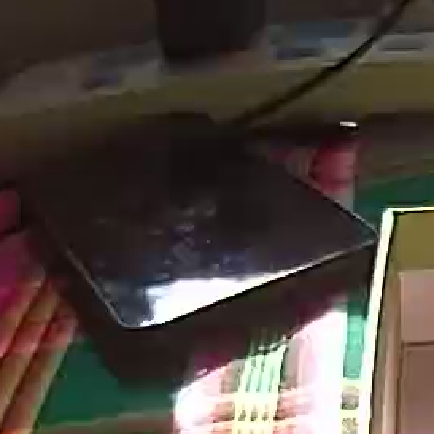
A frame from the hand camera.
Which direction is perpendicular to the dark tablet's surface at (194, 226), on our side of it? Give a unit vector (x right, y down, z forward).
(-0.16, -0.90, -0.40)
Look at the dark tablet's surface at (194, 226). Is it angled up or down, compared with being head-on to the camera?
up
